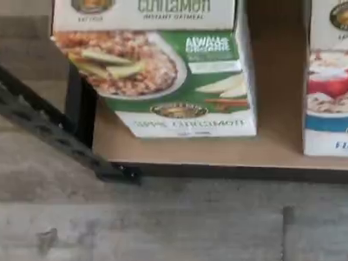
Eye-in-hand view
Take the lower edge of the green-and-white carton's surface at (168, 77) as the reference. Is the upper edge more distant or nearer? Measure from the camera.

Nearer.

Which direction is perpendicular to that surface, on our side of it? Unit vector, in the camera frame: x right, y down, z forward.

[-0.05, 0.94, -0.35]

